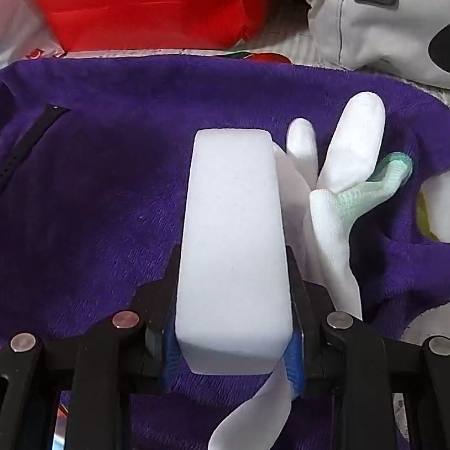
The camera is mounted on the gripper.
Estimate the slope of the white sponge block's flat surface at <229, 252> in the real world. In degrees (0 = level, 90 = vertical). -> 6°
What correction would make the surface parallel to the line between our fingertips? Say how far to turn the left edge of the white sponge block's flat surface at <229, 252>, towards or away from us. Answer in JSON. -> {"turn": "towards", "degrees": 2}
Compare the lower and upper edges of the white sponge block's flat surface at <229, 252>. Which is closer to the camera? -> The lower edge
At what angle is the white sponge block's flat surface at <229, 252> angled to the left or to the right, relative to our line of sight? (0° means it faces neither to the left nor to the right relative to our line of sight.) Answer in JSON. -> {"direction": "left", "degrees": 2}
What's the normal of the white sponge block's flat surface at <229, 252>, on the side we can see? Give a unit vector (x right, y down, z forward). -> x=-0.05, y=-0.46, z=-0.89
